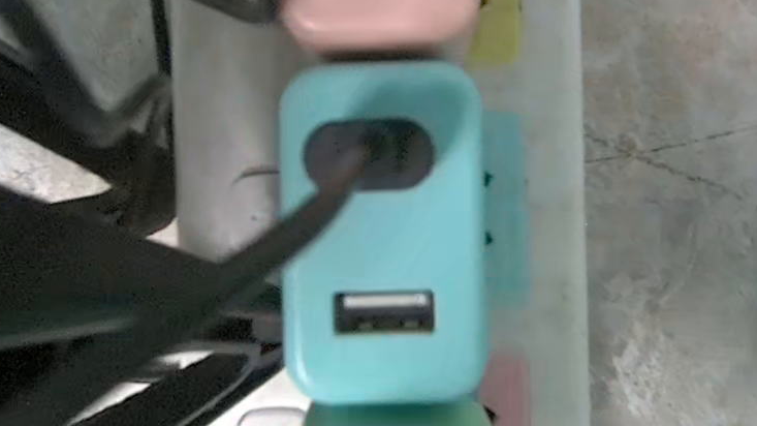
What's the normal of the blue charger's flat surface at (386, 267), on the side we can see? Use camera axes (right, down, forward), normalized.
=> [0.00, 0.09, -1.00]
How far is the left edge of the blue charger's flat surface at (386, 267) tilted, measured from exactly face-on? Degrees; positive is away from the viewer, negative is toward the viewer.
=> -1
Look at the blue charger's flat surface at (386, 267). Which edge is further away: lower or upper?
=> Lower.
